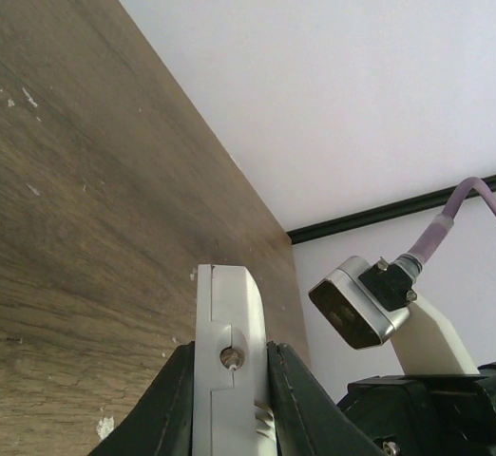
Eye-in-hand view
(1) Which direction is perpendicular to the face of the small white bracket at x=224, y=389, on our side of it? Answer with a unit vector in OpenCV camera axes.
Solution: (0.03, -0.55, -0.84)
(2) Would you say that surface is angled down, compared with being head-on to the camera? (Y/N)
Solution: N
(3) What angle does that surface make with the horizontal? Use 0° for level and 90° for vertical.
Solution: 65 degrees.
